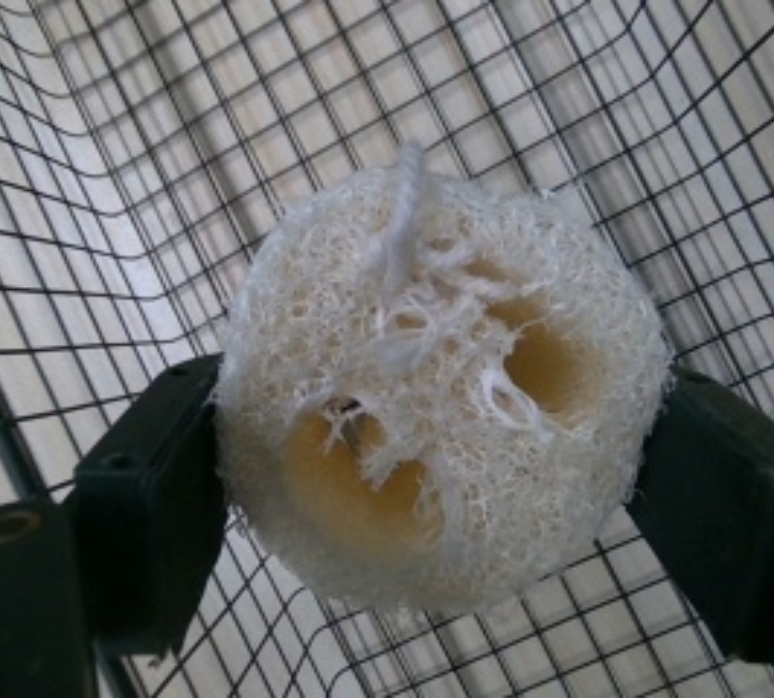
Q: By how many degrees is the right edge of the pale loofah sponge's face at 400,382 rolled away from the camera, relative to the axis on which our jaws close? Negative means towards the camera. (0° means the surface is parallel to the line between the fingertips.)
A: -1
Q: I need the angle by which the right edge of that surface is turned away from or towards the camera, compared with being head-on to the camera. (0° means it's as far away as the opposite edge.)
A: away by 2°
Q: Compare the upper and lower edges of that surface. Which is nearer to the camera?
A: upper
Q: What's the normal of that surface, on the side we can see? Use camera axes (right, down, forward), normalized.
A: [0.02, 0.26, -0.96]
